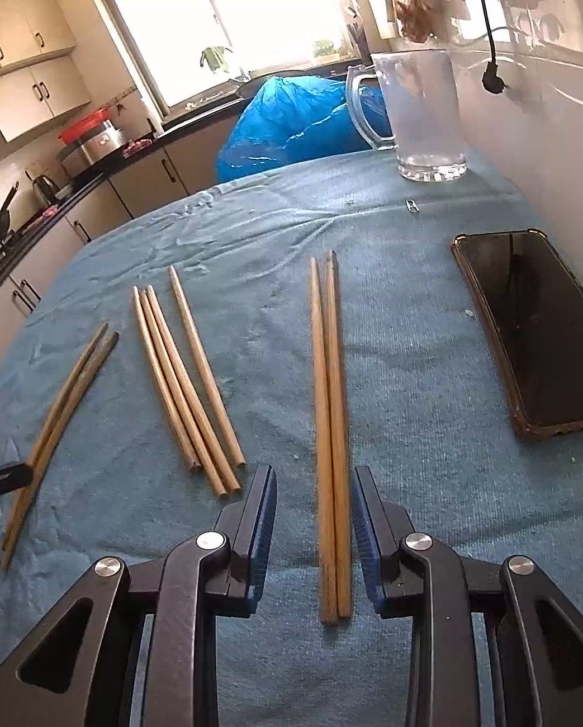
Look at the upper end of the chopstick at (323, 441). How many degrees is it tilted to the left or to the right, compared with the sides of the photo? 2 degrees to the left.
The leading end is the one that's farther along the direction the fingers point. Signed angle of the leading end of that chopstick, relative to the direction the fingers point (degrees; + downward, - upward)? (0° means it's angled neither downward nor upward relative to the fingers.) -39
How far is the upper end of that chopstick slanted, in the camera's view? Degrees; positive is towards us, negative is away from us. -37
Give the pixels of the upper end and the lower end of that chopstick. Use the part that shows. (314, 257) and (329, 623)
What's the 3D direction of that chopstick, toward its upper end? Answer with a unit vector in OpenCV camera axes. (0.01, -0.76, 0.64)
